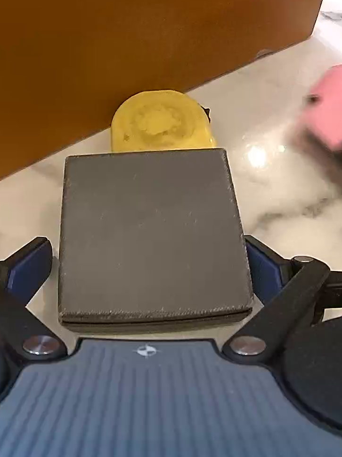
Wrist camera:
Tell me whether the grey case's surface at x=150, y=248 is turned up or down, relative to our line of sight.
up

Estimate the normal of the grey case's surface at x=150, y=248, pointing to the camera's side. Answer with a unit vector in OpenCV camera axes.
[0.04, -0.39, -0.92]

